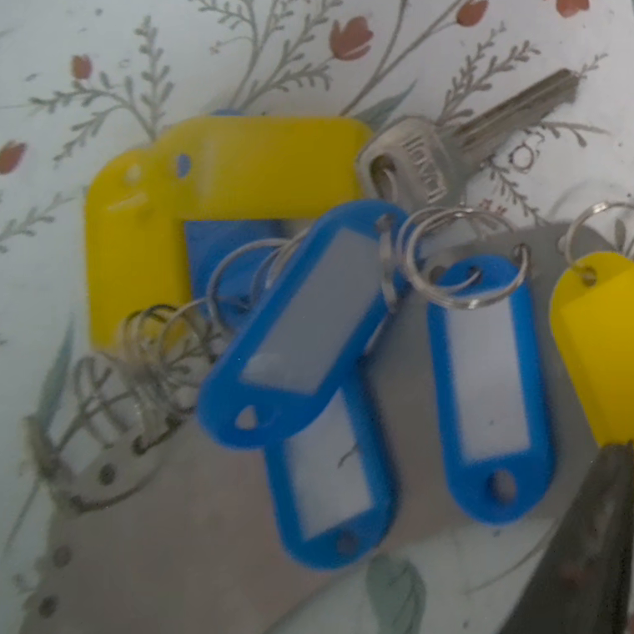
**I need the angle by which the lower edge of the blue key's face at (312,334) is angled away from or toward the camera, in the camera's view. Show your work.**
Normal (right, down, forward): x=0.15, y=0.40, z=-0.90
Result: Away by 25 degrees.

